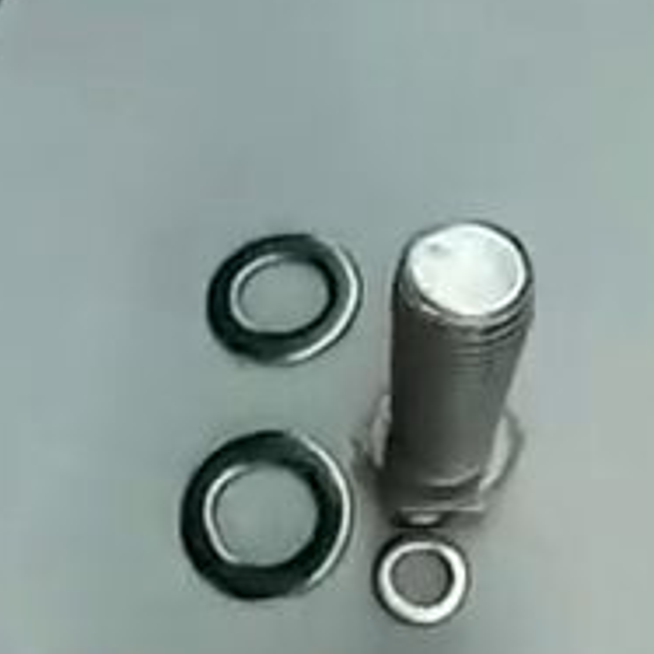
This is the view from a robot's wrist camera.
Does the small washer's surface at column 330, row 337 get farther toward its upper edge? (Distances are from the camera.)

Yes

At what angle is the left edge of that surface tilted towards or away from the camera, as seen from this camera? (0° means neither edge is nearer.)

4° away

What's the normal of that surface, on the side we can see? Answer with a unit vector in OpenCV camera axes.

(-0.06, -0.52, -0.85)

